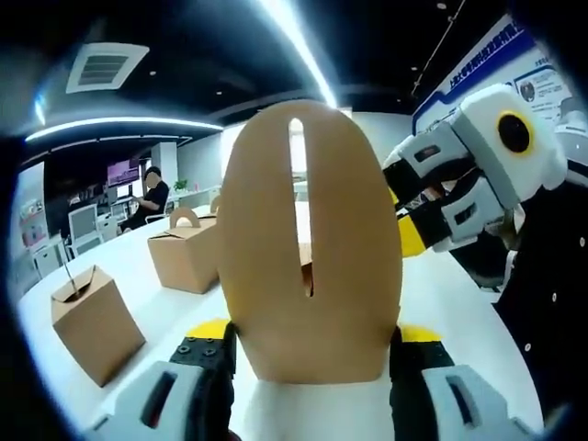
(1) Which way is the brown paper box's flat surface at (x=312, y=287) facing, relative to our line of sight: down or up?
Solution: down
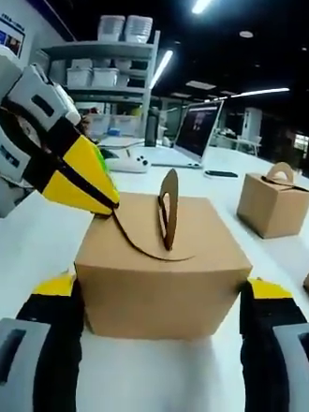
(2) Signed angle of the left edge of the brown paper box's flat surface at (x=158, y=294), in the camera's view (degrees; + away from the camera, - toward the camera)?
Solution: -5
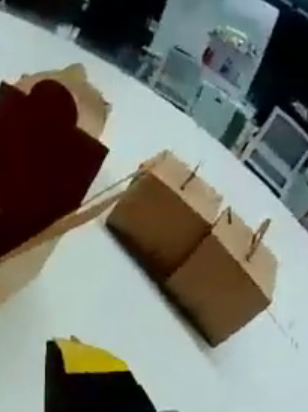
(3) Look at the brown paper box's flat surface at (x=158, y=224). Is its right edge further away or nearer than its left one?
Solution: nearer
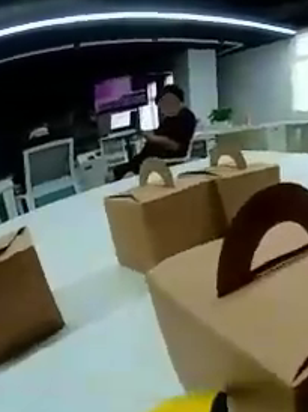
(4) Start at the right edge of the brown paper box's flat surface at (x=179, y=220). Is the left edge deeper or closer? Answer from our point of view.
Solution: closer
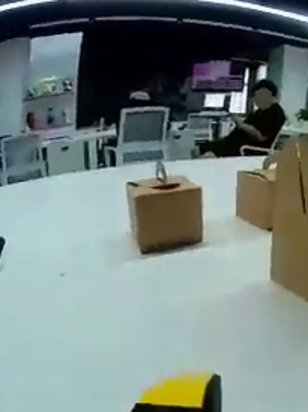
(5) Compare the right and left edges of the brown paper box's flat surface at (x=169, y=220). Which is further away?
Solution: right
